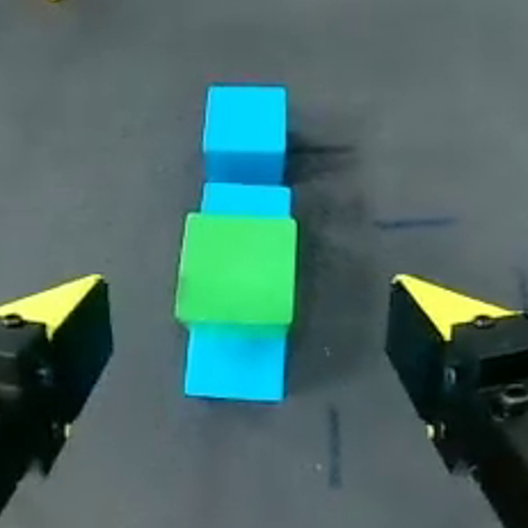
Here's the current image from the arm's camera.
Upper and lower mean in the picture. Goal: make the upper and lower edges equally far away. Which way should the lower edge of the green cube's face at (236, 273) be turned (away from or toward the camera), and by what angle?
Turn it away from the camera by 14°.
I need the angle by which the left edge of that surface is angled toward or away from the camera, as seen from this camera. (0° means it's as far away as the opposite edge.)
Away by 3°.
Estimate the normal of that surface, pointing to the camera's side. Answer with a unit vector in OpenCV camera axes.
(0.00, -0.26, -0.97)
